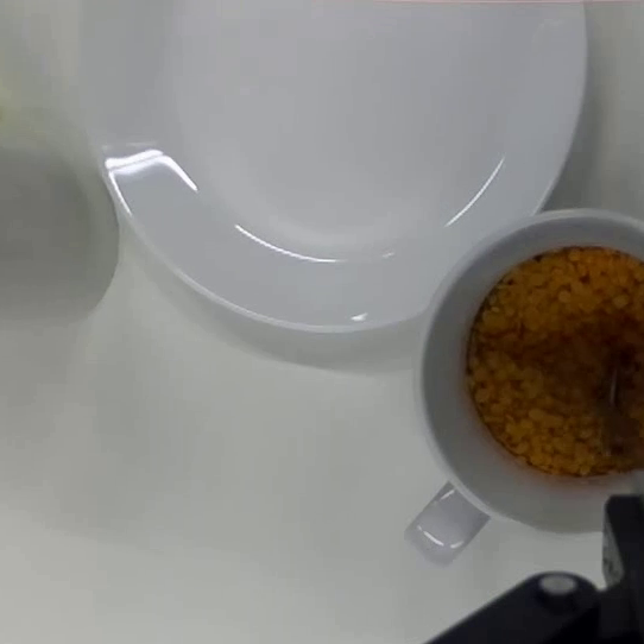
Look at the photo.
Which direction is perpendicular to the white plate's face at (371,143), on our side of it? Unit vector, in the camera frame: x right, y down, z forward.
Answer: [-0.35, 0.04, -0.94]
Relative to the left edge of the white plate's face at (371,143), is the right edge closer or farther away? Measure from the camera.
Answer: closer
